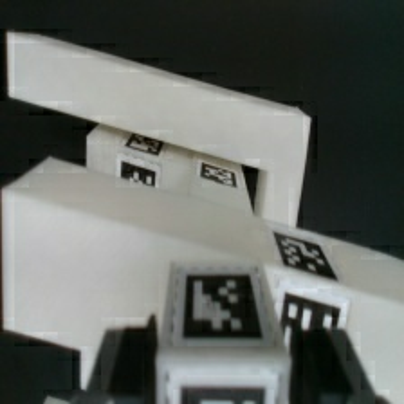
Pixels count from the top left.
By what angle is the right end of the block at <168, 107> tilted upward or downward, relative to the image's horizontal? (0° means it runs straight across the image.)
17° down
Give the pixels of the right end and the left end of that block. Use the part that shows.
<307, 149> and <6, 59>
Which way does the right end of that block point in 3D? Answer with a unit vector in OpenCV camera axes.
(0.99, 0.17, -0.01)
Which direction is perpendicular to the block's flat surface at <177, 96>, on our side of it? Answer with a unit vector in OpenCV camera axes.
(-0.05, 0.27, -0.96)
